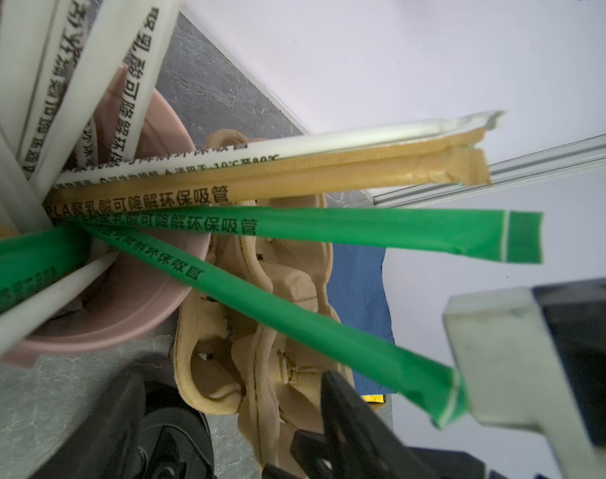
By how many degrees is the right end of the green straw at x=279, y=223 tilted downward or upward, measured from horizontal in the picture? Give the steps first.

Ends: right x=544, y=233; left x=85, y=216
Result: 2 deg down

